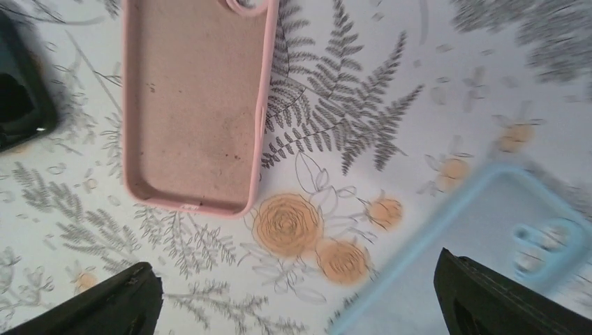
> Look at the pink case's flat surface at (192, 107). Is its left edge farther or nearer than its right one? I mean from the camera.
Farther.
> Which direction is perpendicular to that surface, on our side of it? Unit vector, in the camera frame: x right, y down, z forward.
[-0.07, 0.20, -0.98]
